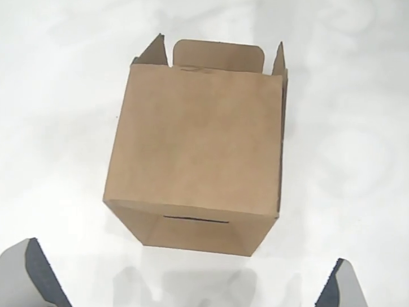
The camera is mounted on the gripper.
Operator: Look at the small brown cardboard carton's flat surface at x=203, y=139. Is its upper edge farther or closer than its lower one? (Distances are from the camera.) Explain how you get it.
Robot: Normal (right, down, forward): (0.00, -0.55, -0.83)
Result: farther
